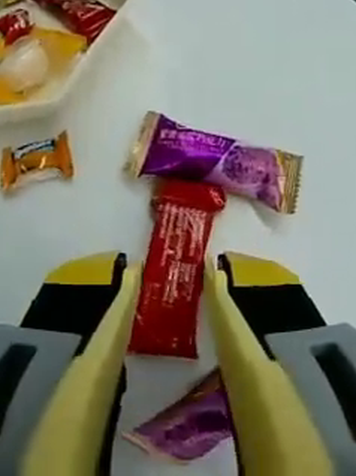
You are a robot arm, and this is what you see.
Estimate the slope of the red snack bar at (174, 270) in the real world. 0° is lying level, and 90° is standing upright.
1 degree

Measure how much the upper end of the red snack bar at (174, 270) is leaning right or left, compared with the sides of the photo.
10 degrees right

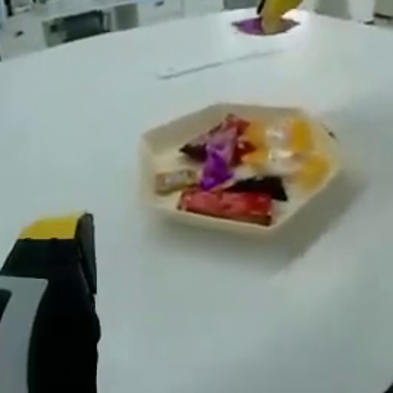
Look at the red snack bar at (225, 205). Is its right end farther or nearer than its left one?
nearer

